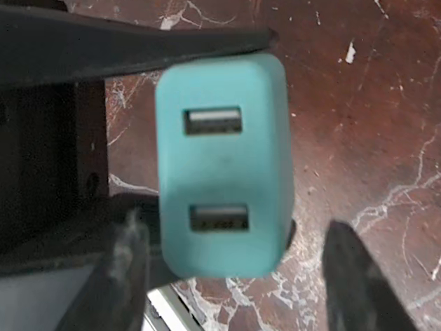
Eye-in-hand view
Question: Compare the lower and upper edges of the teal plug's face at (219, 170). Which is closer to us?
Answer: Upper

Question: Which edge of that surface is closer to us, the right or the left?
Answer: Right

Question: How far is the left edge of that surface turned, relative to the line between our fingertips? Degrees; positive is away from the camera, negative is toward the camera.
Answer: 12

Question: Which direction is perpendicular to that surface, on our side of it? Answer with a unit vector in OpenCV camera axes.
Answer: (-0.21, 0.19, -0.96)

